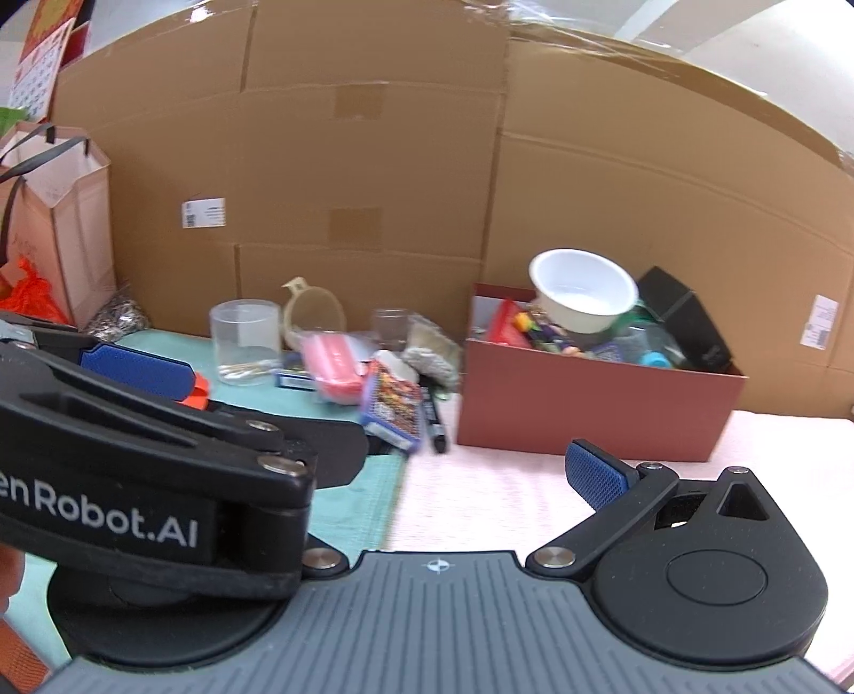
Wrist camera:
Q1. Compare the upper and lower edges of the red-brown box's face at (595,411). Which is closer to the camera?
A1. the upper edge

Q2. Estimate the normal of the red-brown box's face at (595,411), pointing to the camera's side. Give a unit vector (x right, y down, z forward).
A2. [-0.13, 0.44, -0.89]

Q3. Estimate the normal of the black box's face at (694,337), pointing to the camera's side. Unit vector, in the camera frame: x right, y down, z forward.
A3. [-0.14, 0.41, -0.90]

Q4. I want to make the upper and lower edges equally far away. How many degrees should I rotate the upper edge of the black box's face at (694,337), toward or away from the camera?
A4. turn it 26° away from the camera

